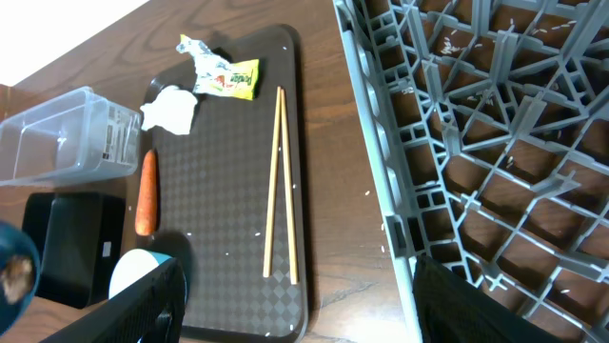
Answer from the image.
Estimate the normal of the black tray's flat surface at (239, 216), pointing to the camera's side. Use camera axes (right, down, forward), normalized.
[-0.47, -0.16, -0.87]
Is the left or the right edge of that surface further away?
left
